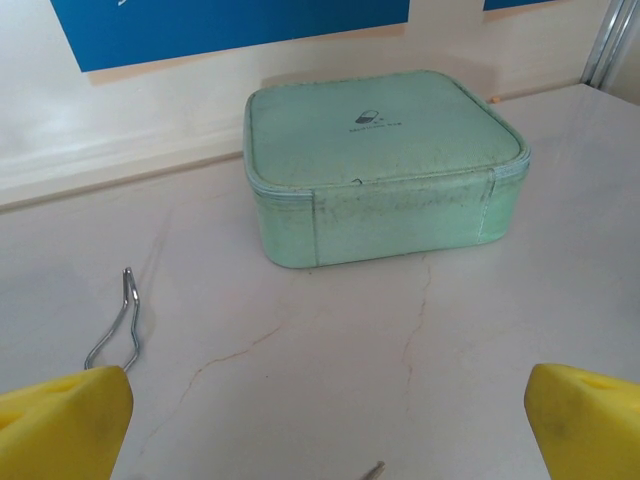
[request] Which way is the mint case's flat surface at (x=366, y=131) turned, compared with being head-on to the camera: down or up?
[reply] up
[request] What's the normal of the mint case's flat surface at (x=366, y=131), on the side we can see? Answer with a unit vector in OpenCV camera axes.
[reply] x=-0.04, y=-0.73, z=-0.68
